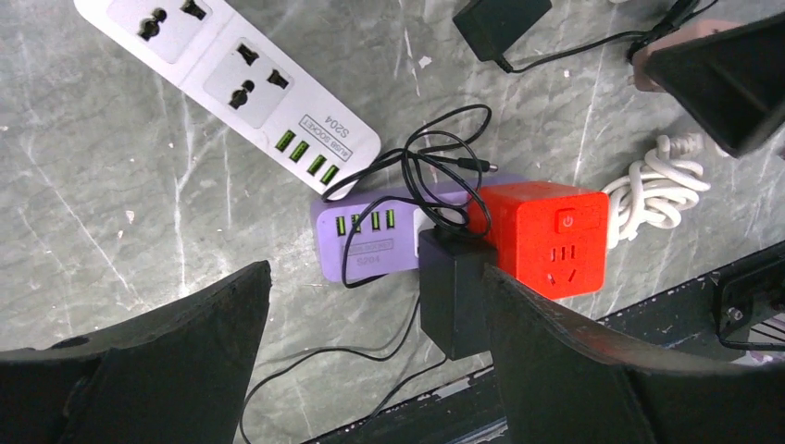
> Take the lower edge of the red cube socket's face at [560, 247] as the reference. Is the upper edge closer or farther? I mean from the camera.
closer
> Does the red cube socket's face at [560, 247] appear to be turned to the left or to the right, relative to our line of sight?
right
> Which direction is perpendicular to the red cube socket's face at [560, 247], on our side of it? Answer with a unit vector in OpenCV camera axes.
x=0.27, y=0.20, z=-0.94
